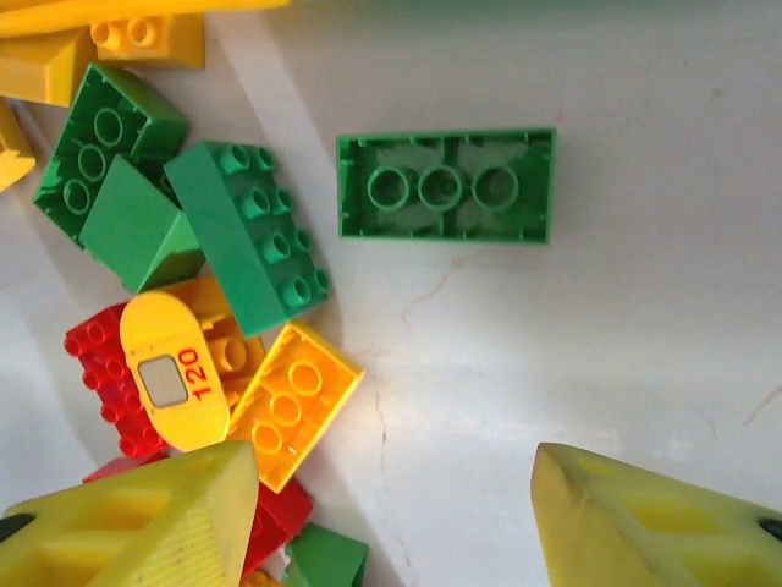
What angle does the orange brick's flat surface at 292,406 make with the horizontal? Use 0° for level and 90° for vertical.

4°

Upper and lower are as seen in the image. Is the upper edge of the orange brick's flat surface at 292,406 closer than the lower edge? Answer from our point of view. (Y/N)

Y

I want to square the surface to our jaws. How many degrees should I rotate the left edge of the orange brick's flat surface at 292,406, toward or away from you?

turn it 20° toward me

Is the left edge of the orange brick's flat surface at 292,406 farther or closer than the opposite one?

farther

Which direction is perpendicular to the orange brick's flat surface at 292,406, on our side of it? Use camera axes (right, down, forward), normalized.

x=-0.35, y=0.15, z=-0.92

